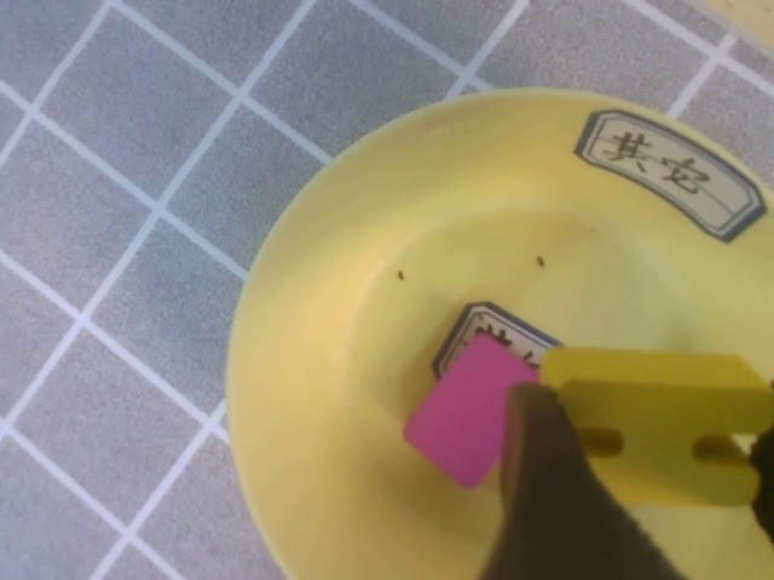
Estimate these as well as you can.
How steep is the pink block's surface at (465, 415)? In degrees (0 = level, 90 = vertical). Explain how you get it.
Normal (right, down, forward): x=-0.15, y=-0.03, z=-0.99
Up: x=-0.17, y=-0.03, z=-0.99
Result: 1 deg

